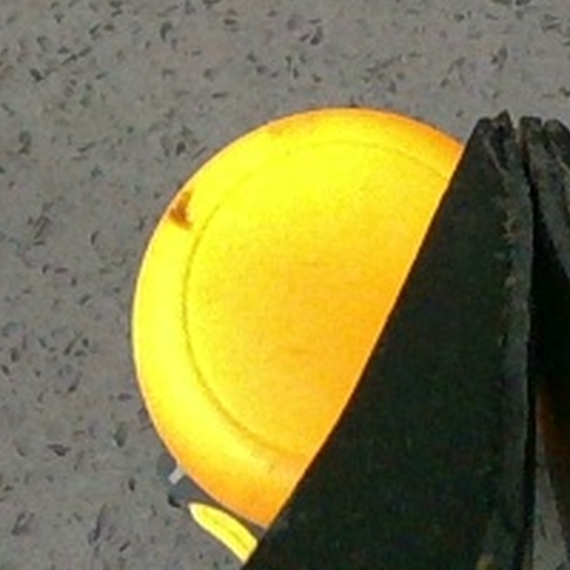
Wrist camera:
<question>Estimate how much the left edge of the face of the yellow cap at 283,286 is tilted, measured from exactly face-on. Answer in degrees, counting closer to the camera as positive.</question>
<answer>-7</answer>
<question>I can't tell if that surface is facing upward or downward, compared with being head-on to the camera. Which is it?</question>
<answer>up</answer>
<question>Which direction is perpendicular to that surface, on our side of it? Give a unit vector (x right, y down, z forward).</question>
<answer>(-0.11, -0.29, -0.95)</answer>
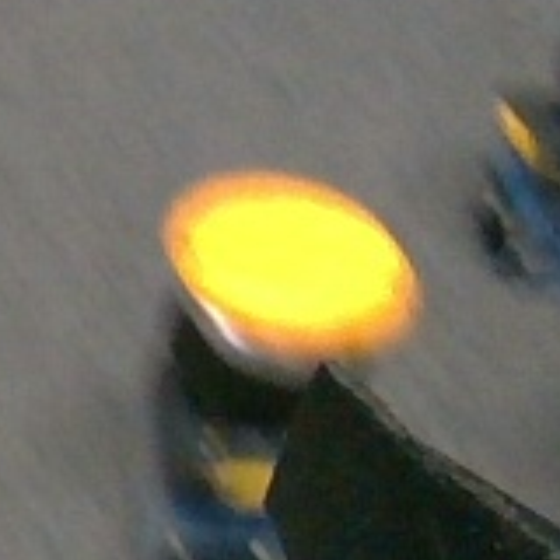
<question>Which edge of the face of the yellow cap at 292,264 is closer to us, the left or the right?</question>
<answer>left</answer>
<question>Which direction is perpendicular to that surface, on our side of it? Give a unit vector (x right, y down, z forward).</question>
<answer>(0.22, -0.70, -0.68)</answer>
